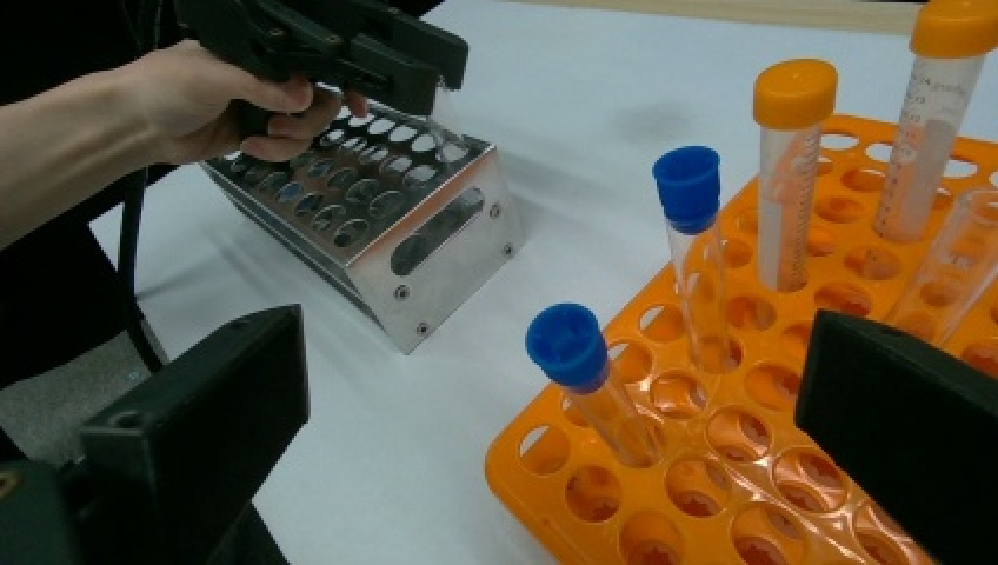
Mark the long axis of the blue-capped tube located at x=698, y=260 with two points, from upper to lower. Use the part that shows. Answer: x=683, y=147 and x=711, y=373
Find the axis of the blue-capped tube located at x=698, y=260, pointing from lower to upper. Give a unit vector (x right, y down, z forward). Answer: x=-0.35, y=-0.65, z=-0.67
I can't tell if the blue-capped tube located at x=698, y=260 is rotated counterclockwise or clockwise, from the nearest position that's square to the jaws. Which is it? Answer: counterclockwise
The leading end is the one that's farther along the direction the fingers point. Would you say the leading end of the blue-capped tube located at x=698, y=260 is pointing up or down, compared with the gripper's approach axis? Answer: down
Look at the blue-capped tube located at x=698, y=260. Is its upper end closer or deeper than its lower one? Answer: closer
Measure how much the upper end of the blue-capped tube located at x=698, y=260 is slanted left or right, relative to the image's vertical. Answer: 7 degrees left
